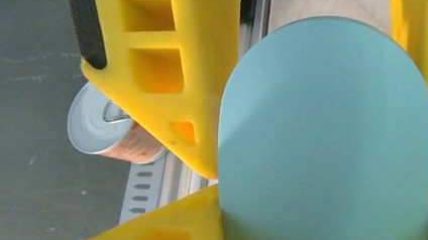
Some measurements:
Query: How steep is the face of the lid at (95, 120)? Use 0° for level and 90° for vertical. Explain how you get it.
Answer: Normal (right, down, forward): [-0.48, -0.26, -0.84]
Up: [-0.50, -0.23, -0.84]
Result: 2°
